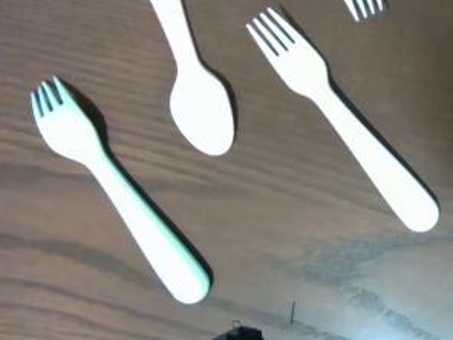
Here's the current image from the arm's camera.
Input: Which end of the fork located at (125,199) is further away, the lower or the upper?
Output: upper
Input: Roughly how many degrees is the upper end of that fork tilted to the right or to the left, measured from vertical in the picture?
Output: left by 38 degrees
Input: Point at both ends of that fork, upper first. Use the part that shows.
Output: (35,84) and (202,298)
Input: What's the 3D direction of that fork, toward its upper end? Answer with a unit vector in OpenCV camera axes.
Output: [-0.54, -0.79, 0.29]
